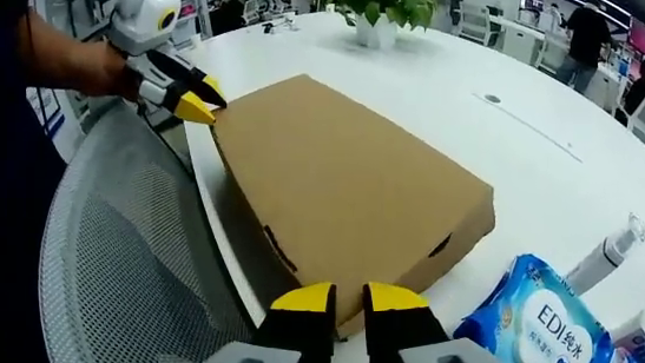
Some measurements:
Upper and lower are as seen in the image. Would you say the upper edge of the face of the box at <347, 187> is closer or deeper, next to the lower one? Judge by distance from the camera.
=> deeper
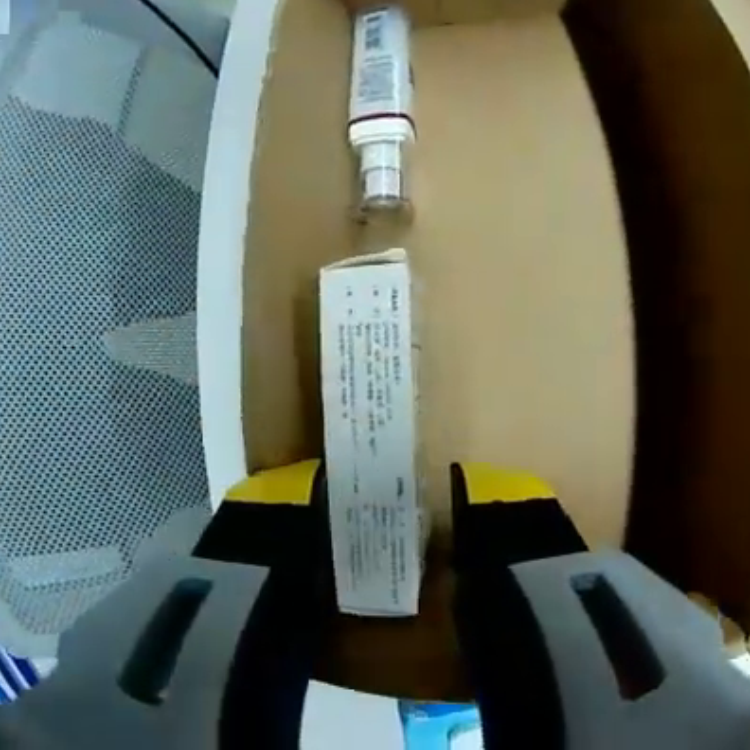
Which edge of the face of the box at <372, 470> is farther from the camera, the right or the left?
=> left
